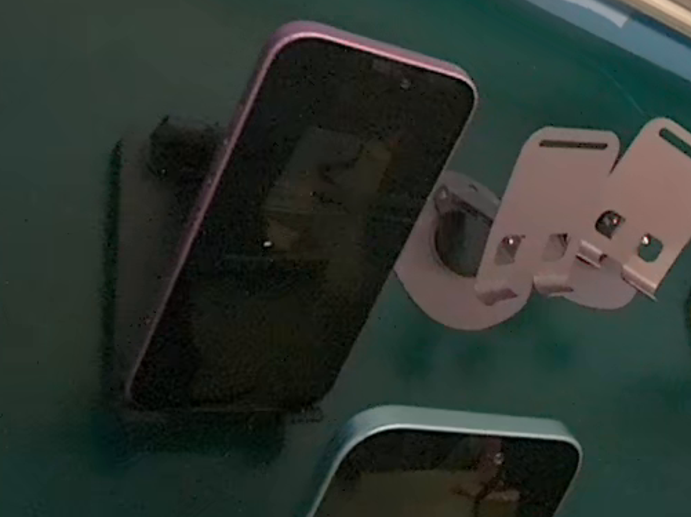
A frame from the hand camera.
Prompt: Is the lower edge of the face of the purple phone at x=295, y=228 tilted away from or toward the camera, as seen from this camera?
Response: Away from the camera

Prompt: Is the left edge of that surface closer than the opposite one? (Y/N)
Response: Y

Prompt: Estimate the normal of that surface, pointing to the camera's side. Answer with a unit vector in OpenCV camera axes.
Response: (0.21, 0.64, -0.74)

